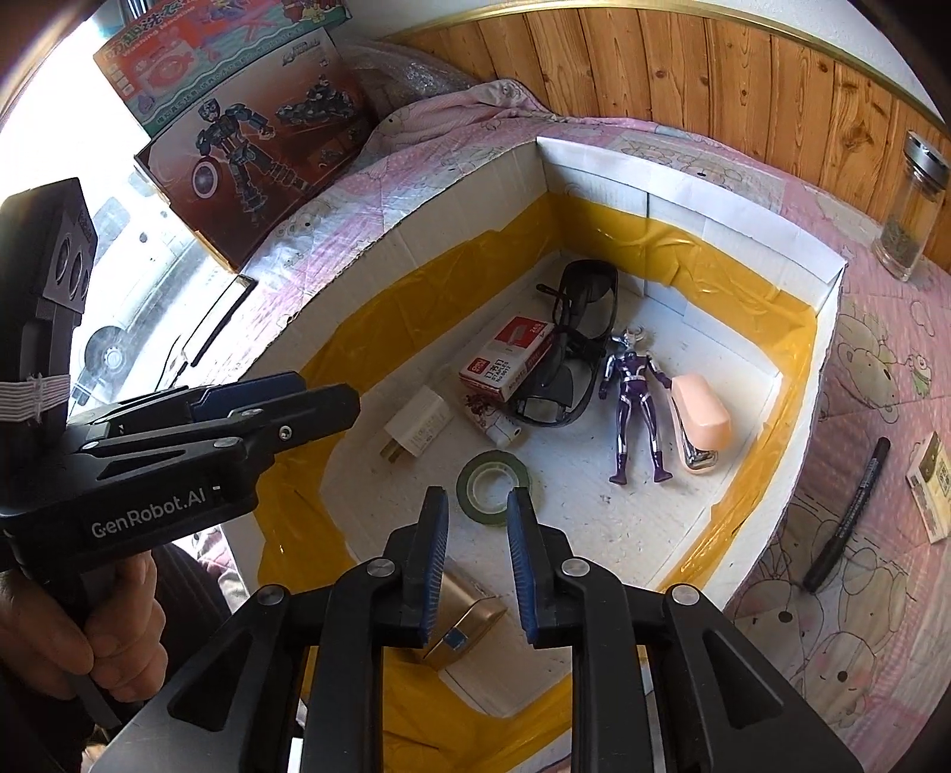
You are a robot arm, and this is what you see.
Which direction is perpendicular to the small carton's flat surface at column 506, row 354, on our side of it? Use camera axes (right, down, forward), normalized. (-0.29, -0.65, -0.70)
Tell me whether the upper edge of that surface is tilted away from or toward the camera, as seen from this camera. away from the camera
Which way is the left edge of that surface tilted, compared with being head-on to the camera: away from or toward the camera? away from the camera
